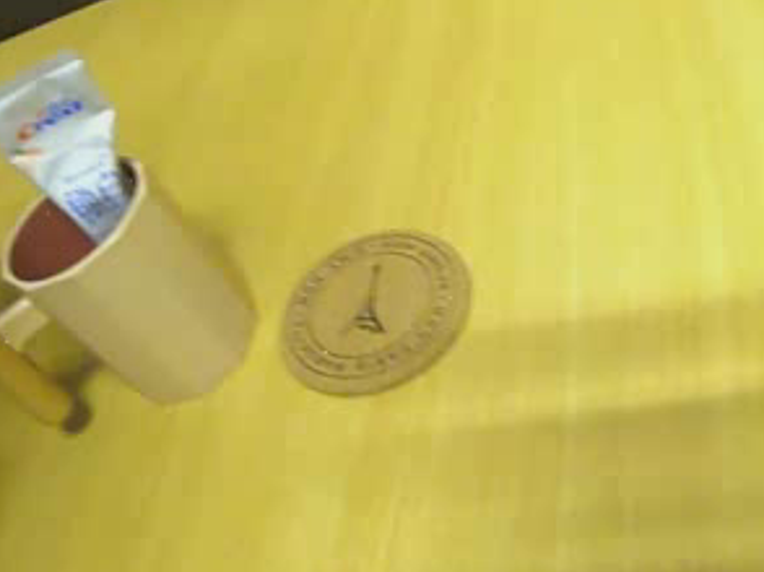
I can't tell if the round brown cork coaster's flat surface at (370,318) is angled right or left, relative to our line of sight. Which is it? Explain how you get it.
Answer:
Normal (right, down, forward): x=-0.40, y=-0.59, z=-0.71
Result: Left.
